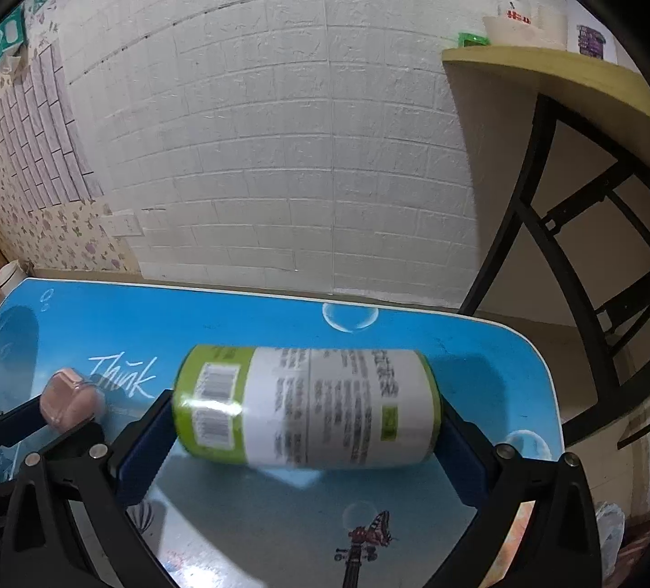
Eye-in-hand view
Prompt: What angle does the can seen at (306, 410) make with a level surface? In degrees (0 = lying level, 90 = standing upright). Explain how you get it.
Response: Ends: right (441, 415); left (174, 389)
Axis, left to right (right, down, forward): (1.00, 0.09, 0.01)
Up: (0.02, -0.69, -0.72)
Result: 3°

